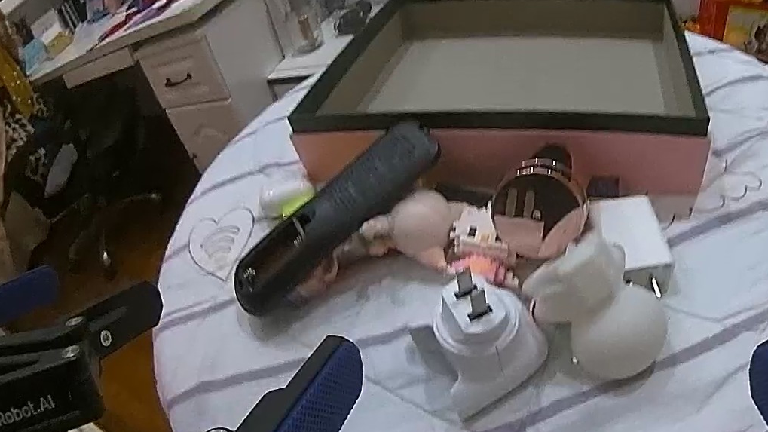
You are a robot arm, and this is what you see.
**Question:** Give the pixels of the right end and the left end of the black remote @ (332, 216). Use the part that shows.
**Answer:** (431, 134) and (239, 304)

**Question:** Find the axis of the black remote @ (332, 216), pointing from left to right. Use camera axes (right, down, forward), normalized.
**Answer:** (0.77, -0.64, 0.00)

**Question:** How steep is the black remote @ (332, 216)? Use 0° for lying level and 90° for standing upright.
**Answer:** 12 degrees

